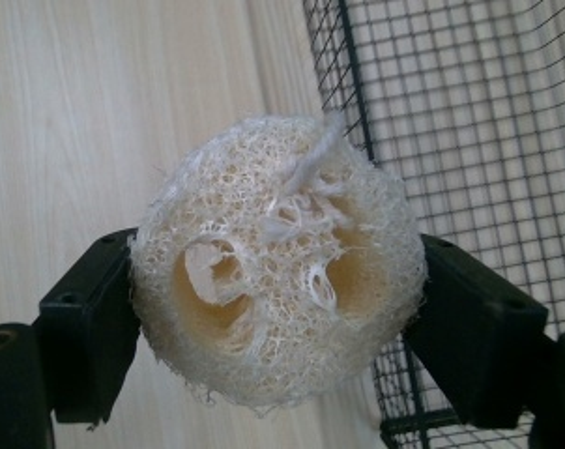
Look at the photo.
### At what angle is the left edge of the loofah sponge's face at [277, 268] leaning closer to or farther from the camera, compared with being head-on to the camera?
closer by 8°

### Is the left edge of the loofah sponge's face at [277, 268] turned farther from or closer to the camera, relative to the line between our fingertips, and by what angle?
closer by 1°

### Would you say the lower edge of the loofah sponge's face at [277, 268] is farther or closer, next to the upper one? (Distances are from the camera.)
farther

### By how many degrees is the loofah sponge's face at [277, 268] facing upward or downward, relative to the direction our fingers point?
up by 8°

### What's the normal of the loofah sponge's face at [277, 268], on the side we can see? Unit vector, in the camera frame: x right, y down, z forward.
[0.15, 0.17, -0.98]

